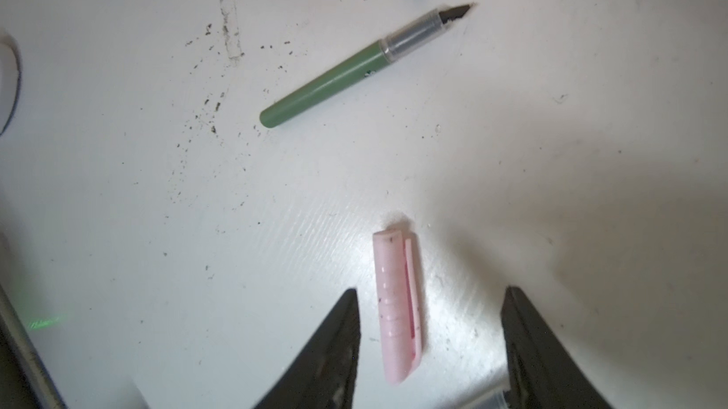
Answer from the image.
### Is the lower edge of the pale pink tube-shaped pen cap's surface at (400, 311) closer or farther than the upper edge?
farther

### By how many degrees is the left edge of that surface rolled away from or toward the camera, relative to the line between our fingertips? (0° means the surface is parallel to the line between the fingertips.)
0 degrees

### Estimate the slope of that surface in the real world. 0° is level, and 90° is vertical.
19 degrees

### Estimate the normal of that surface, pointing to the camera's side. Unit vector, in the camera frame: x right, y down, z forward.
[-0.21, 0.10, -0.97]

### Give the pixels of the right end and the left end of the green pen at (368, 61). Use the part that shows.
(470, 3) and (261, 123)

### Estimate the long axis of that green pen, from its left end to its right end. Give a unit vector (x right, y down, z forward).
[0.80, -0.31, -0.51]

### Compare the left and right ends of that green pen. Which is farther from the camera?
the left end

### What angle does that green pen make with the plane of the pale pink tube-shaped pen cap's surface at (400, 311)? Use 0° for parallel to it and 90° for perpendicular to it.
17 degrees

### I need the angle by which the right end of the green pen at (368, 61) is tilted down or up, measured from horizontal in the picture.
30 degrees up

